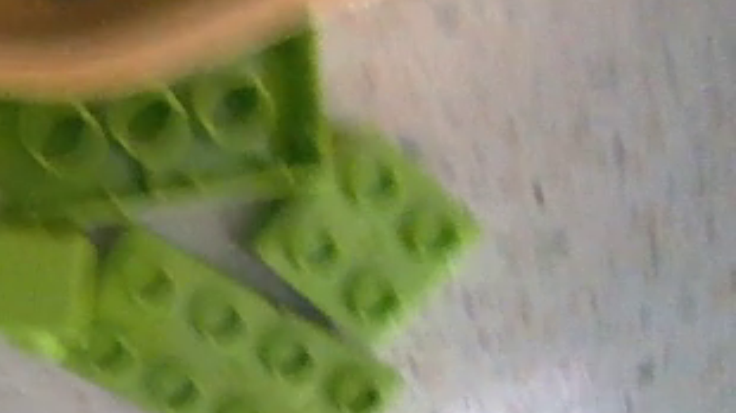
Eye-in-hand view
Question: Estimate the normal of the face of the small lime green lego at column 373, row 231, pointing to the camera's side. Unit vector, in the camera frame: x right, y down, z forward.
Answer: x=0.33, y=0.10, z=-0.94

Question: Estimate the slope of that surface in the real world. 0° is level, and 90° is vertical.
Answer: 3°

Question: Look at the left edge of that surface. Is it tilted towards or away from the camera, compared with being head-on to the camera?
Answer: towards

